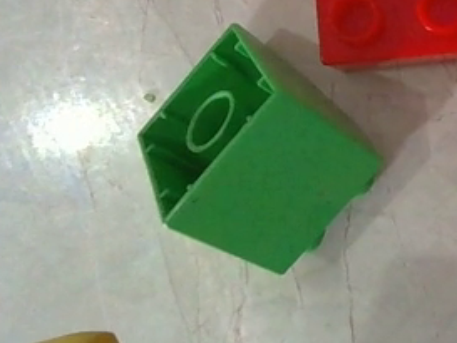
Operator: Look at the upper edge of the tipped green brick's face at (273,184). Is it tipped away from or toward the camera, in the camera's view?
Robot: toward
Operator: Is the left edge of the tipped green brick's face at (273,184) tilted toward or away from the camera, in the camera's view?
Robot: toward
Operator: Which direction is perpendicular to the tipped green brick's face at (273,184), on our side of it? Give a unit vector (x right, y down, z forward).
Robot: (0.24, 0.52, -0.82)
